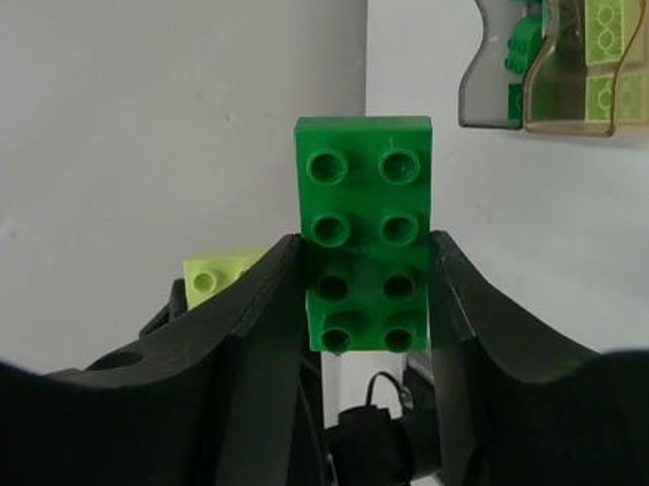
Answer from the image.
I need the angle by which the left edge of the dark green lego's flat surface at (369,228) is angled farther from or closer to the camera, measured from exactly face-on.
3° farther

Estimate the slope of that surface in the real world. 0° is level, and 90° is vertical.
63°

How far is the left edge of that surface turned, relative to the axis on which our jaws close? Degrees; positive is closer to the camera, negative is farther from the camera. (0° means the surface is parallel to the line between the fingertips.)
0

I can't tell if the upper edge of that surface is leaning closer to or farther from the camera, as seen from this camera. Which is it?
closer

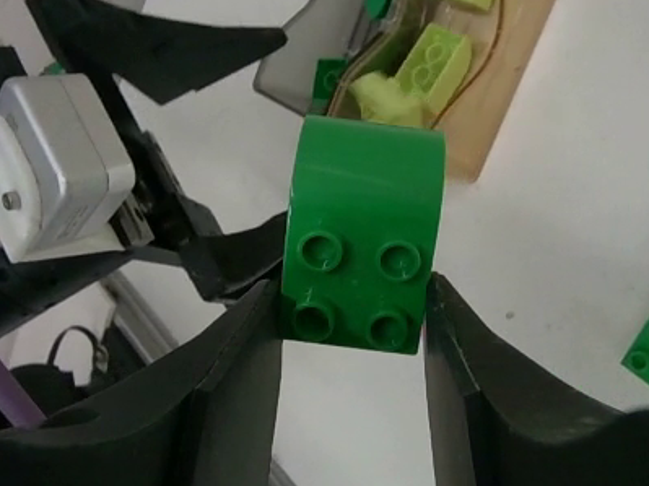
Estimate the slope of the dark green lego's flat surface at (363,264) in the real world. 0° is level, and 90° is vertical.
43°

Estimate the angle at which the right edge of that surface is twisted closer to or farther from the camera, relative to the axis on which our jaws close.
0°

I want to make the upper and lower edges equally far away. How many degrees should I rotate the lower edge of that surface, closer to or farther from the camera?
turn it 14° closer to the camera

